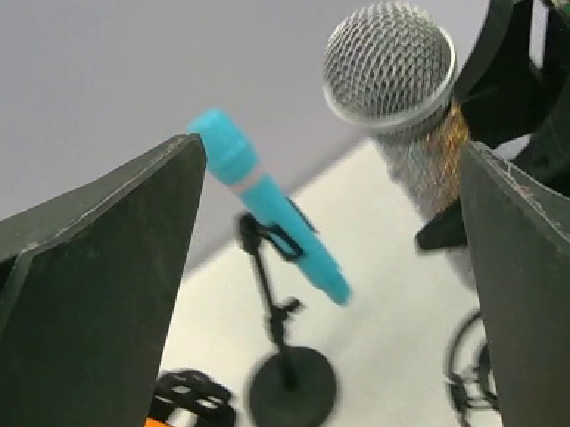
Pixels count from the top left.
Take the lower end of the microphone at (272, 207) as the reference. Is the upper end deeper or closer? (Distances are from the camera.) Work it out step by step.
Ends: upper (198, 116); lower (348, 300)
Axis, lower to upper (right, down, forward): x=-0.58, y=-0.70, z=-0.41
Result: closer

